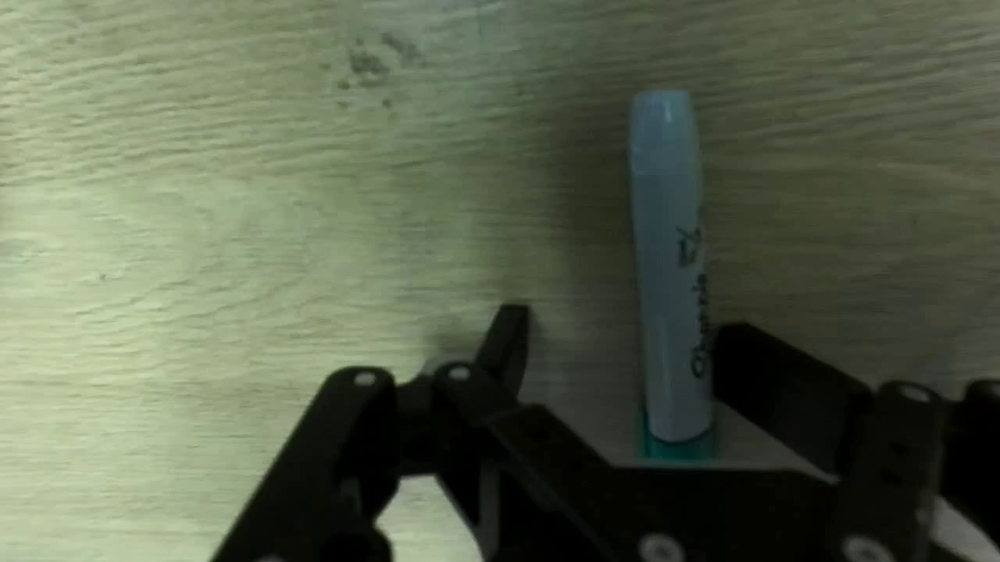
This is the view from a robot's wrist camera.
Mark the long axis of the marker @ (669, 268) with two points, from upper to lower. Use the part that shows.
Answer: (662, 89) and (677, 444)
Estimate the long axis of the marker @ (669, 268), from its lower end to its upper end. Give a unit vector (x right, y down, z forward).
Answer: (-0.14, -0.93, -0.34)
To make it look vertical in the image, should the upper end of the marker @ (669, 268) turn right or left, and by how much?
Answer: Turn it right by 3°
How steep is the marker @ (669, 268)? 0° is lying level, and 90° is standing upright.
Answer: 4°
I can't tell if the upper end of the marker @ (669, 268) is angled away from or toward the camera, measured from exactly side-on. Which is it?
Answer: Toward
